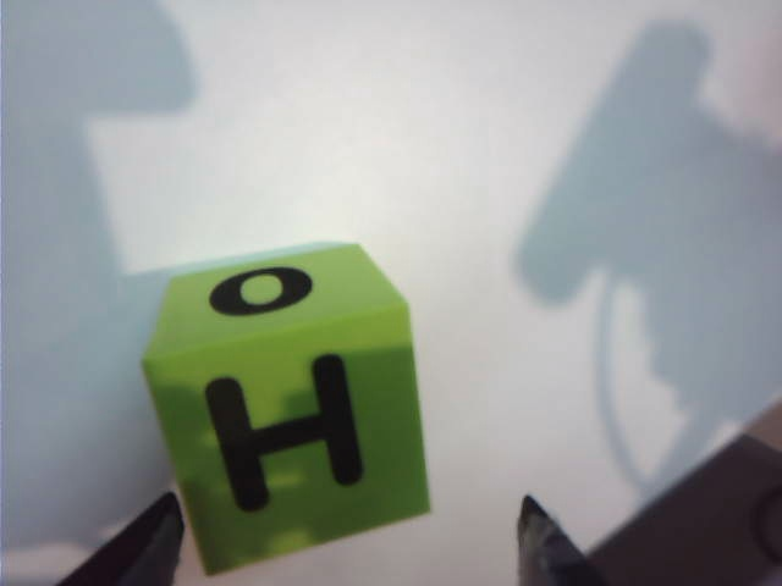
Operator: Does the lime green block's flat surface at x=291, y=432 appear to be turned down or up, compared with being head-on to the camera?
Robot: down
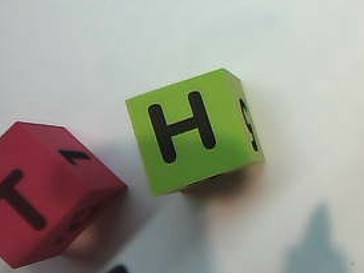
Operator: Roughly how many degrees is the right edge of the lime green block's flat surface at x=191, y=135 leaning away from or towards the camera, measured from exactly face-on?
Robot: towards the camera by 14 deg
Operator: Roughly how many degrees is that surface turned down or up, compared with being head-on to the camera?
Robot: up by 3 deg
